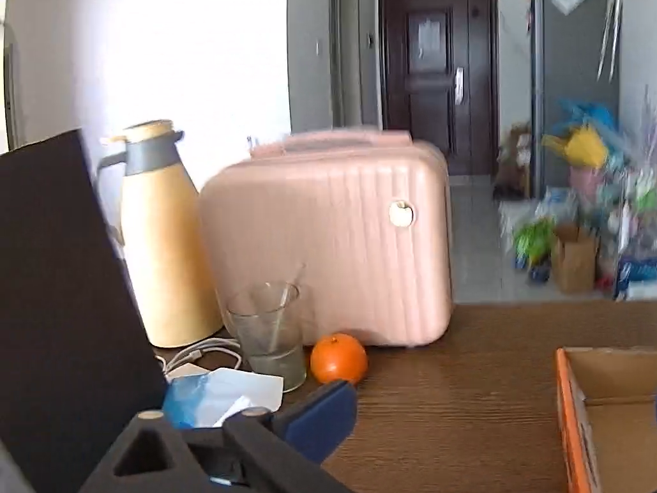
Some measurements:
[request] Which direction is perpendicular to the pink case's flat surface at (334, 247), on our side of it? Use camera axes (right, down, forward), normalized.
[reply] [-0.24, 0.34, -0.91]
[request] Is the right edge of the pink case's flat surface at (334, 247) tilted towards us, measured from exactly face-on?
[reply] Yep
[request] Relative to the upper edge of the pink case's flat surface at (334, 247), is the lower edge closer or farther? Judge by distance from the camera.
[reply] Farther
